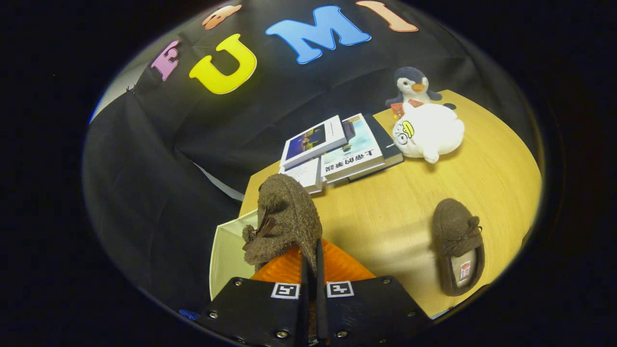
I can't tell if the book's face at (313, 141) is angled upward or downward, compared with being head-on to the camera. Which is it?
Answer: upward
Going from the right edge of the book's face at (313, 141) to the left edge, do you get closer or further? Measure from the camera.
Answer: further
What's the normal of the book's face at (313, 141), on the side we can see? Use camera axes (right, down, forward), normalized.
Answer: x=-0.56, y=-0.56, z=-0.61
